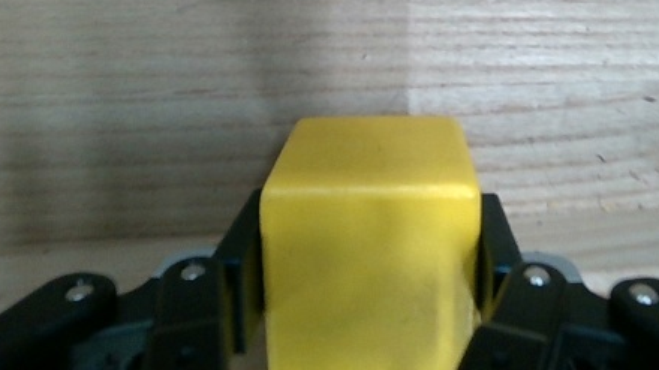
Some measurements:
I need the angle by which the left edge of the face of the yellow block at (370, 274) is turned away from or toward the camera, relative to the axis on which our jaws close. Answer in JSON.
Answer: {"direction": "none", "degrees": 0}
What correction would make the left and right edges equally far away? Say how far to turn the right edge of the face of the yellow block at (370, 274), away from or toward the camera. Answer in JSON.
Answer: {"turn": "away", "degrees": 4}
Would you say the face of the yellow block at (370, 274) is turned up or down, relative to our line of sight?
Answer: down
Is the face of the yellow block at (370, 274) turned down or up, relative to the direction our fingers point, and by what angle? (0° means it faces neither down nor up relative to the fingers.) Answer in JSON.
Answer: {"direction": "down", "degrees": 1}
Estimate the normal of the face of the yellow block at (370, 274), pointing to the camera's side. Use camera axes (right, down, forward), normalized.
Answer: [-0.13, 0.40, -0.91]
